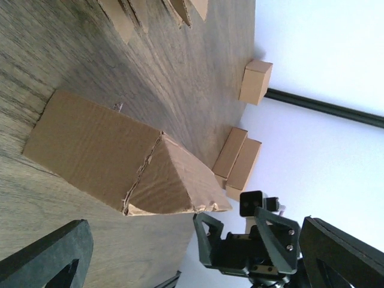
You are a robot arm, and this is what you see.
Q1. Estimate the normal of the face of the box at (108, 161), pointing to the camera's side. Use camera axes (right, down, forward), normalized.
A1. [-0.24, -0.28, -0.93]

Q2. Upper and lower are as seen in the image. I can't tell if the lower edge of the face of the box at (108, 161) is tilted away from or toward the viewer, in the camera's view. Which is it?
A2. toward the viewer

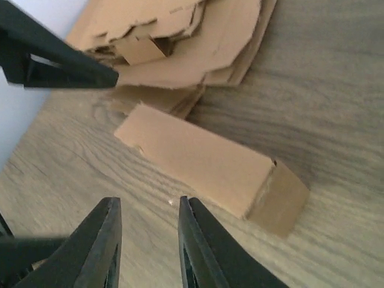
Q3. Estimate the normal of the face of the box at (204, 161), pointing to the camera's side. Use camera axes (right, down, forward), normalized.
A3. [-0.46, -0.44, -0.78]

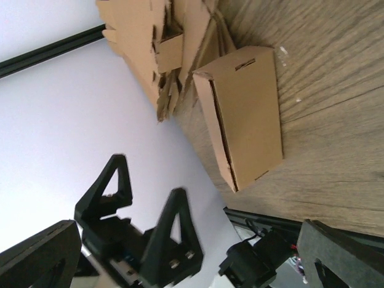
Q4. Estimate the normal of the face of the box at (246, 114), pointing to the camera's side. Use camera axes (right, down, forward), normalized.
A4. [0.46, 0.37, -0.81]

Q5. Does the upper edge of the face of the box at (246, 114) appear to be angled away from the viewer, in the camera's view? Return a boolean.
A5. false

